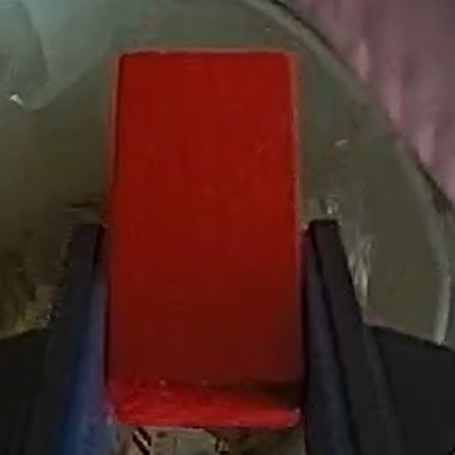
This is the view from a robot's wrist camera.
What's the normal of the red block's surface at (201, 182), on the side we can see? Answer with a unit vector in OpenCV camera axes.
(0.03, -0.33, -0.94)
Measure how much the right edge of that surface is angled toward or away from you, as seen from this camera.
1 degree away
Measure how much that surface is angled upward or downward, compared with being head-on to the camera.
22 degrees up
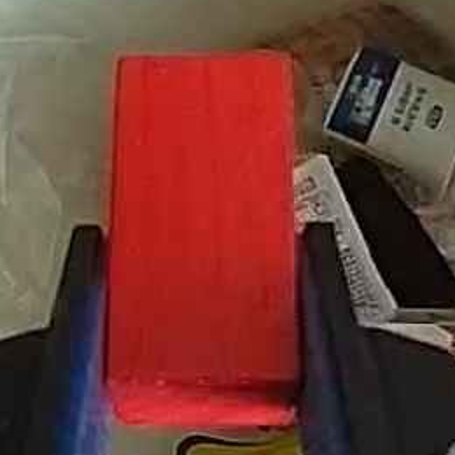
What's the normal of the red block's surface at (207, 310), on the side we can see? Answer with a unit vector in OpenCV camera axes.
(0.02, -0.46, -0.89)
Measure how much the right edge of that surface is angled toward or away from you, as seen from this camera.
0 degrees
